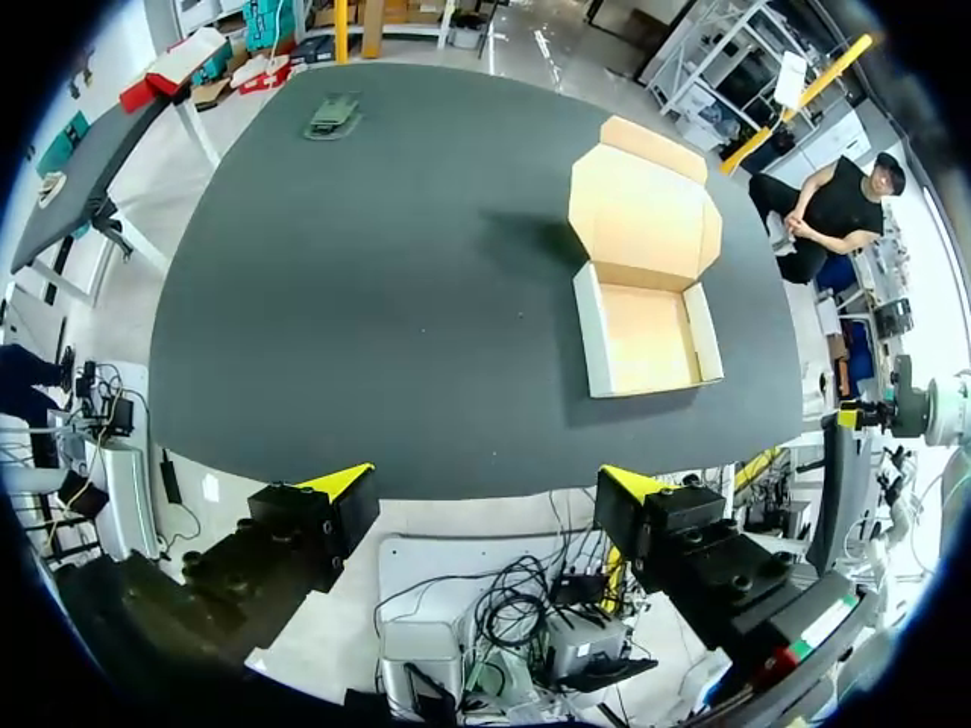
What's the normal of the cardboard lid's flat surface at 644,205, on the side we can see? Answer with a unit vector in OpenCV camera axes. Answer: (0.24, 0.39, -0.89)
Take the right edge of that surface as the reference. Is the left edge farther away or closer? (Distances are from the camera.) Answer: closer
